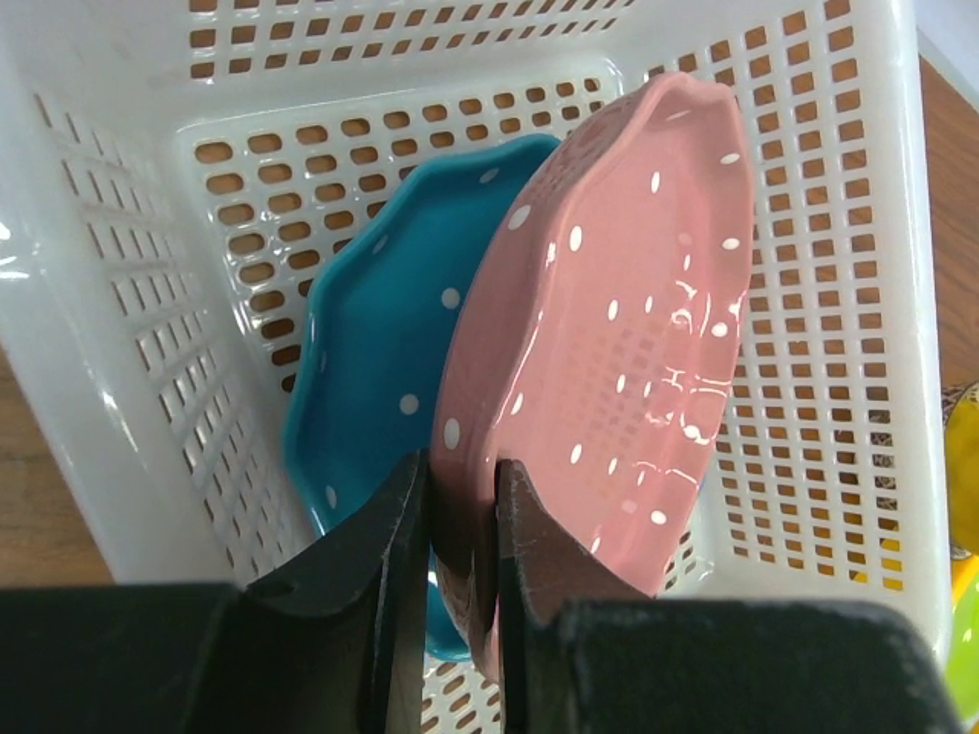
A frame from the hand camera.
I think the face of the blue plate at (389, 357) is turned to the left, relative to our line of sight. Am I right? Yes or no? no
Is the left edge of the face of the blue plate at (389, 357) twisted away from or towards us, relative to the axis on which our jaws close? towards us
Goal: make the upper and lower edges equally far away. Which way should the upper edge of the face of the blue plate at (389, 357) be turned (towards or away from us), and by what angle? turn it 7 degrees away from us
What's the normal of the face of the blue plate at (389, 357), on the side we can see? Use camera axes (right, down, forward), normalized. (0.56, 0.13, -0.82)
